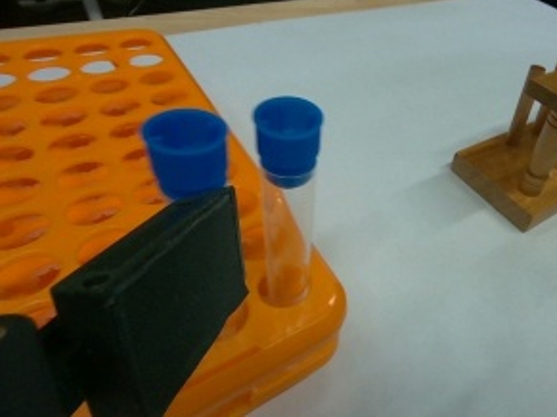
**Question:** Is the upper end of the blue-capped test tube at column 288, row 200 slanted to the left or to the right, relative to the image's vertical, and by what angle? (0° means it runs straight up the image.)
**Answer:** 0 deg

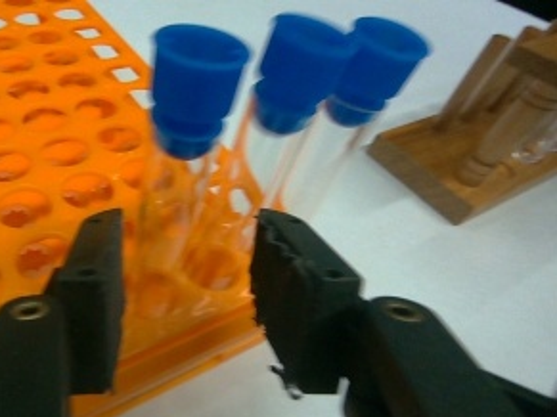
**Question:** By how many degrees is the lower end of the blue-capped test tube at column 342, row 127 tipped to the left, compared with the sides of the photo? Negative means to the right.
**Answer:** 32

